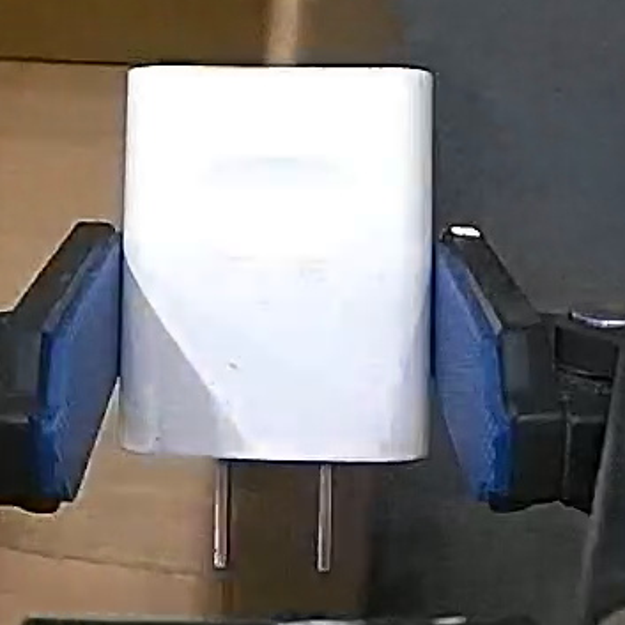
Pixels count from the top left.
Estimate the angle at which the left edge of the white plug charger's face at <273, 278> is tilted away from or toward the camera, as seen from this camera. away by 4°
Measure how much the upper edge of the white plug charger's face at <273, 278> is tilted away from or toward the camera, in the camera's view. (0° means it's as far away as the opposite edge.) toward by 2°
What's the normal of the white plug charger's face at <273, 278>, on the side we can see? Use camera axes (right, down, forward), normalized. (-0.04, 0.06, -1.00)
